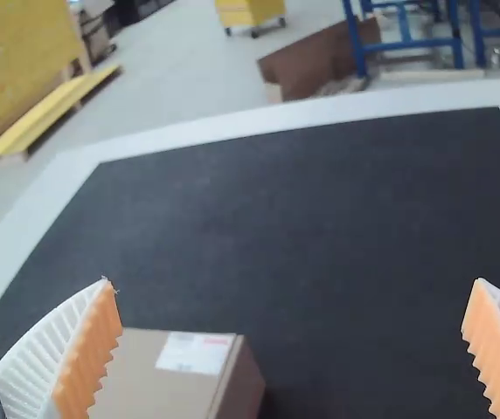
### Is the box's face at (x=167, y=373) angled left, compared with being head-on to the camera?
yep

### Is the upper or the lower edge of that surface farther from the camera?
the upper edge

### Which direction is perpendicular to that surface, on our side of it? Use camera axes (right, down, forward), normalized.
(-0.26, -0.80, -0.54)

